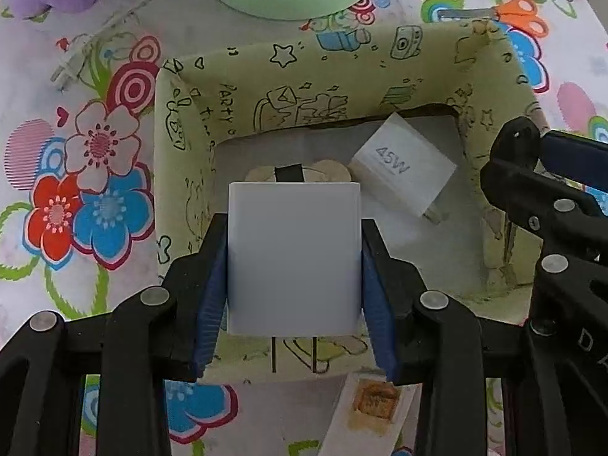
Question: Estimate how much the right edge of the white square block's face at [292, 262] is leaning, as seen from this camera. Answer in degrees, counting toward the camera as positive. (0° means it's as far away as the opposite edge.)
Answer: -2

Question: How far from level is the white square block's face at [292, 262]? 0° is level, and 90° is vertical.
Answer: 8 deg

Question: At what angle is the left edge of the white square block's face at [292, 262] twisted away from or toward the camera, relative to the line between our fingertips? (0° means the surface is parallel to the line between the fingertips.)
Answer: 1 deg toward

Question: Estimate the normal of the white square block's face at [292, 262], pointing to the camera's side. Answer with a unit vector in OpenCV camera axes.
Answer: x=0.07, y=-0.02, z=-1.00

